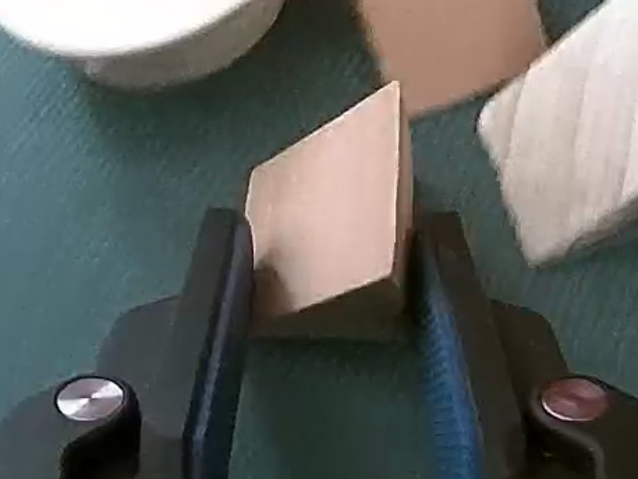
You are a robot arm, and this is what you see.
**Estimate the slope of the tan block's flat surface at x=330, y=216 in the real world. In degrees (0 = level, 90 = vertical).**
35°

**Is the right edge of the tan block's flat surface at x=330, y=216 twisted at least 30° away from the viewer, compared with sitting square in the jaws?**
no

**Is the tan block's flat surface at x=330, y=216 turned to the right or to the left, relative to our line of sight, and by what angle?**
left by 46°

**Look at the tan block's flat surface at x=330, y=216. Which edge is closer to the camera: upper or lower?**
lower

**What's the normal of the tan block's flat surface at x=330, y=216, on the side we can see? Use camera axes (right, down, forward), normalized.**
(-0.69, -0.30, -0.66)

